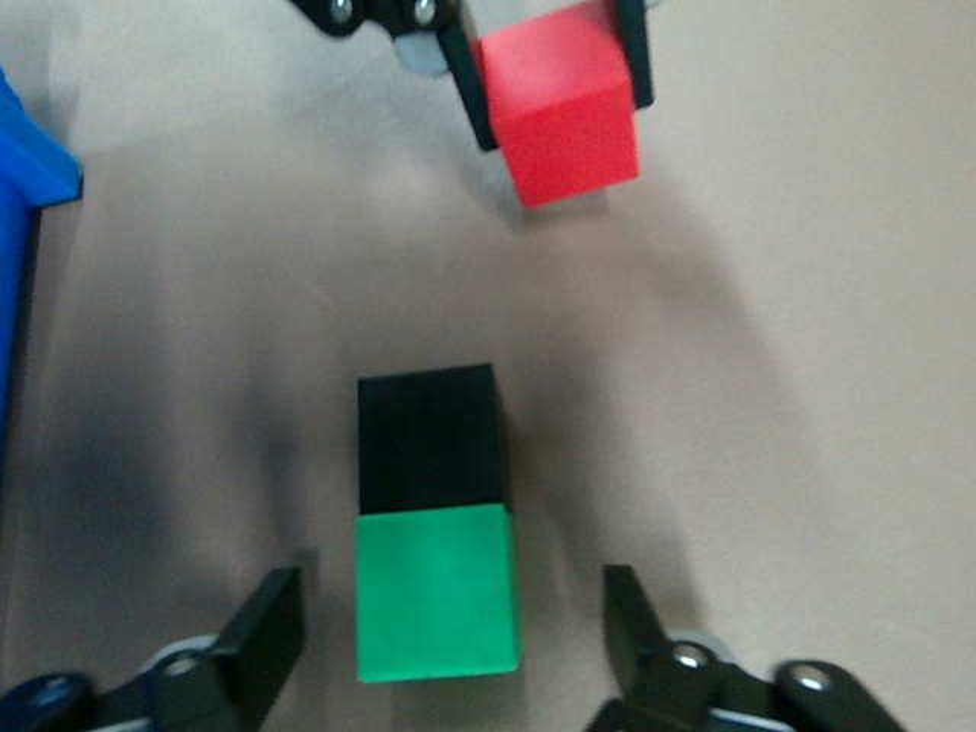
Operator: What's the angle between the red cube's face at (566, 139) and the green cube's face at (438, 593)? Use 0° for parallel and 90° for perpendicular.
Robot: 84°.
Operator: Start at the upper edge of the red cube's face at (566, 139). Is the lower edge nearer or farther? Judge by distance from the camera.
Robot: Farther.
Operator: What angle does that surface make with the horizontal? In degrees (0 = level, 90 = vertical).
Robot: 85°.
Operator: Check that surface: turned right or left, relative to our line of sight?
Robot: Right.
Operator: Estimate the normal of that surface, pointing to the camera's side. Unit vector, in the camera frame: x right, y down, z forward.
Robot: [0.09, 0.89, -0.45]
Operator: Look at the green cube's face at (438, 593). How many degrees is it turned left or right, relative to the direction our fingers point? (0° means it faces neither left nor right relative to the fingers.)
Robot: 8° left.
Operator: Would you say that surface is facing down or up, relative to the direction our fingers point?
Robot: Up.
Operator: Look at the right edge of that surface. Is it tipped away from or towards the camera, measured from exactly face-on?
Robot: Towards.
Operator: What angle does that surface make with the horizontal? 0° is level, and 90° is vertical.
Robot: 2°.
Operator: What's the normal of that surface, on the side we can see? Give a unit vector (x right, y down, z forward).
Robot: [-0.13, -0.33, -0.93]
